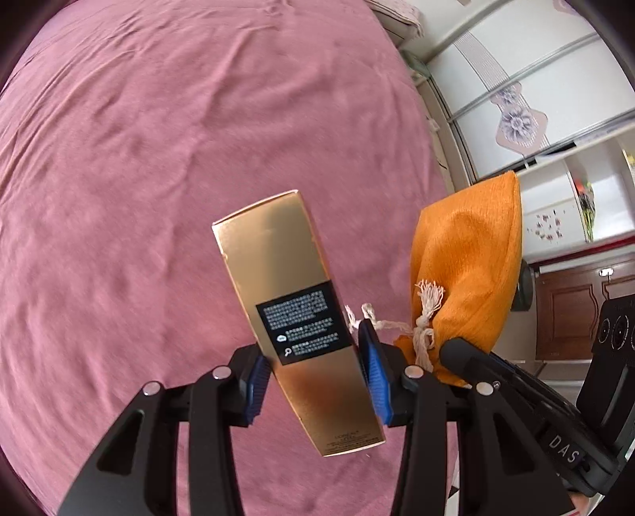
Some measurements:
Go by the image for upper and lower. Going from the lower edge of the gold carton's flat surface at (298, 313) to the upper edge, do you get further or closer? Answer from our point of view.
Closer.

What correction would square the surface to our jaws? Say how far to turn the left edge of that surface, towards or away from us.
Turn it away from us by 1 deg.

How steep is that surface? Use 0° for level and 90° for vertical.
28 deg.

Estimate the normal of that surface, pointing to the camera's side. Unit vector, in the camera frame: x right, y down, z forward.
[0.03, 0.09, -1.00]

